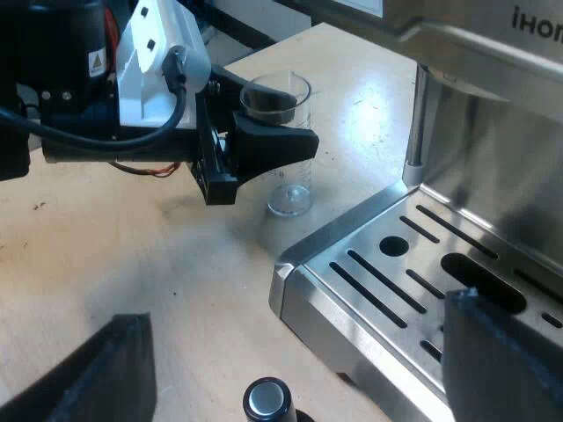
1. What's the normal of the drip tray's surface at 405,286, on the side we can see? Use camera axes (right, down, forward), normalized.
[-0.12, -0.72, -0.69]
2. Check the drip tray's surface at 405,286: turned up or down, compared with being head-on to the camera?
Up.
